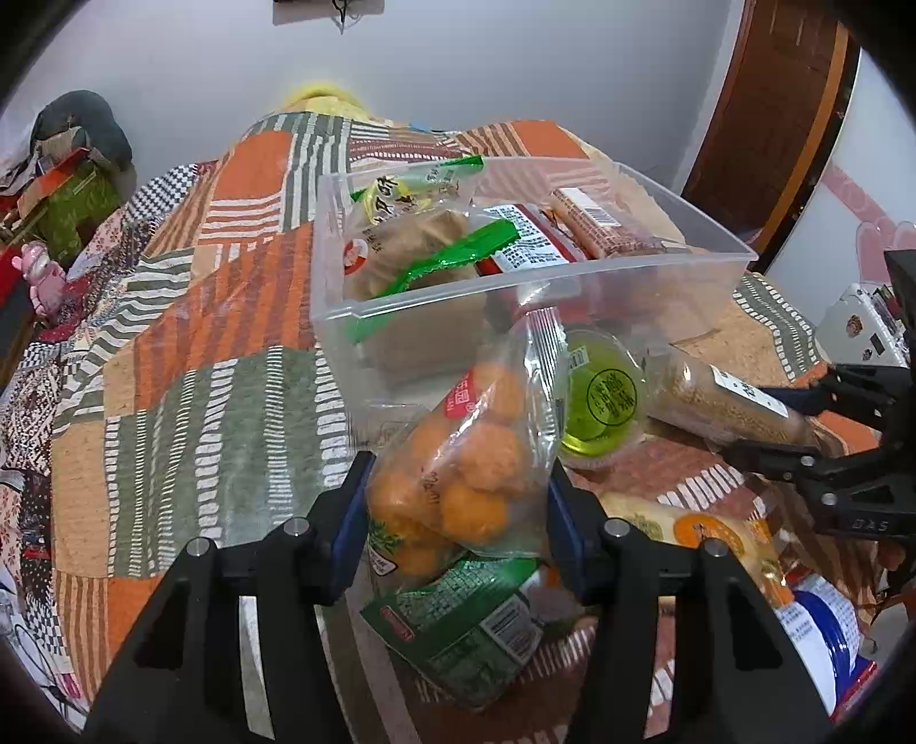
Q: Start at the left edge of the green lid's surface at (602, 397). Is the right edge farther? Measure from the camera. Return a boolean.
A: false
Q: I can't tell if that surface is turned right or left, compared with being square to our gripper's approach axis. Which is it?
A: left
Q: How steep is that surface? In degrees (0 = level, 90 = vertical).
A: 58°
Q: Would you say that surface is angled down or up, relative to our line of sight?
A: down
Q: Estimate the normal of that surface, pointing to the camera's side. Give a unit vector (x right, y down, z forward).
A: x=-0.64, y=0.10, z=-0.77
